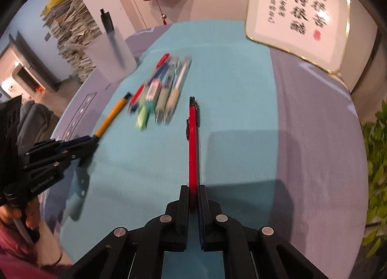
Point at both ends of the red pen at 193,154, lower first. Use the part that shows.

193,212 and 193,96

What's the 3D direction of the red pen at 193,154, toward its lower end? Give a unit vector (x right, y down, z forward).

[0.00, 0.87, -0.50]

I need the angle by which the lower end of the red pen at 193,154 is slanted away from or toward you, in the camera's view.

Toward by 28°.

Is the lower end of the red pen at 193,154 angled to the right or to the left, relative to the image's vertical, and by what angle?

0°.

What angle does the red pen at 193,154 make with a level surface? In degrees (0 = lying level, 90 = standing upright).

2°.

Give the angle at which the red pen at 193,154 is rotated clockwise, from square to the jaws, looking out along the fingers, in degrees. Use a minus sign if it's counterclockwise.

1

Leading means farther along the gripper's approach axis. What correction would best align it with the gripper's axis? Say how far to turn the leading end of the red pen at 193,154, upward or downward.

Turn it down by 50°.

